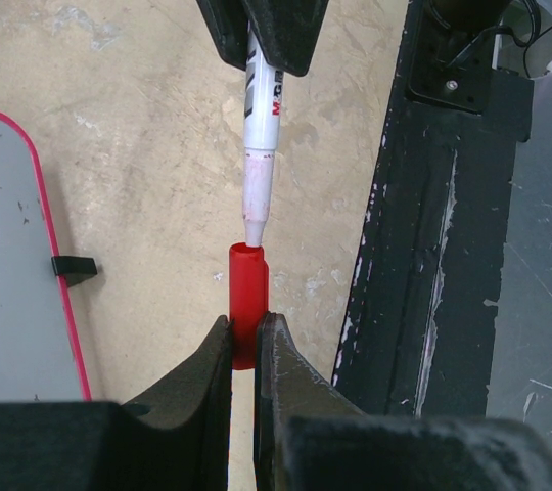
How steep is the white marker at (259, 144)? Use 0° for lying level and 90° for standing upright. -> 35°.
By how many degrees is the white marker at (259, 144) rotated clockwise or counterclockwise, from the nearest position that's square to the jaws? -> 3° clockwise.
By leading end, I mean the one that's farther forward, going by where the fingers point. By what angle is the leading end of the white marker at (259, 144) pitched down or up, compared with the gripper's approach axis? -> 62° up.
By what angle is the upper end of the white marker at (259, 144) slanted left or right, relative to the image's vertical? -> 3° right.
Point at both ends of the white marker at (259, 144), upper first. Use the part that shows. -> (265, 32) and (254, 247)
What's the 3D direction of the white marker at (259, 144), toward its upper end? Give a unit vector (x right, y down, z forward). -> x=0.06, y=-0.94, z=-0.33
